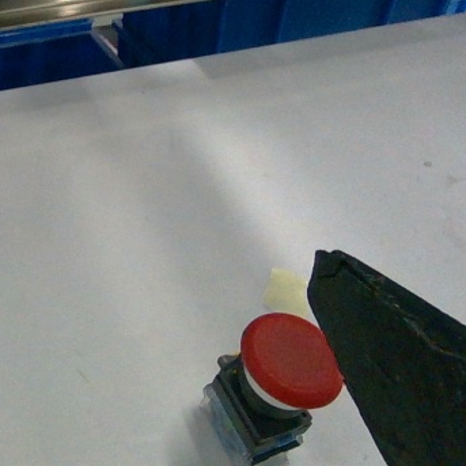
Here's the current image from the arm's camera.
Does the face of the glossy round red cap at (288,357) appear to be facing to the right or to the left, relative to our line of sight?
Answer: to the right
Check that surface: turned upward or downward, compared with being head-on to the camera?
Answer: upward
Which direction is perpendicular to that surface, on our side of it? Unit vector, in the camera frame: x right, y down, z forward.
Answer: x=0.21, y=-0.64, z=-0.73
